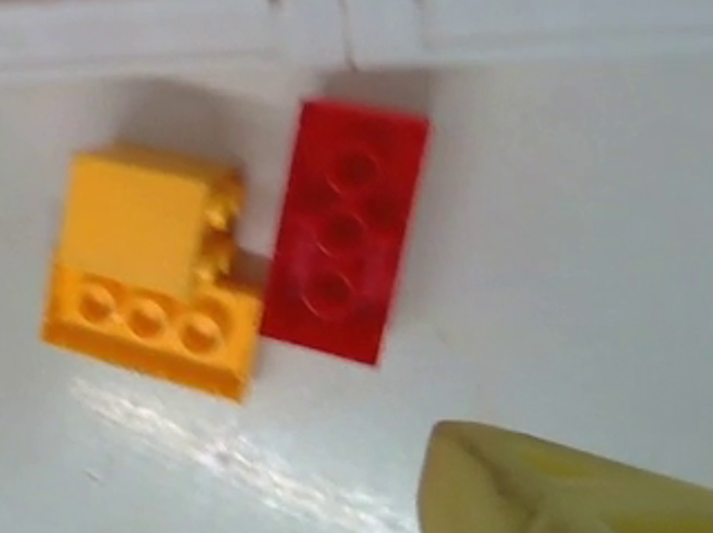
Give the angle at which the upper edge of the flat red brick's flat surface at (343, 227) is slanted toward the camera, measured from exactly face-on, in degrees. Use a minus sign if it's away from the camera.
11
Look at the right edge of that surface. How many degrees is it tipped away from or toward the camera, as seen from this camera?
5 degrees toward
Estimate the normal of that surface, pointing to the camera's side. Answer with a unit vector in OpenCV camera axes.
(-0.07, 0.23, -0.97)
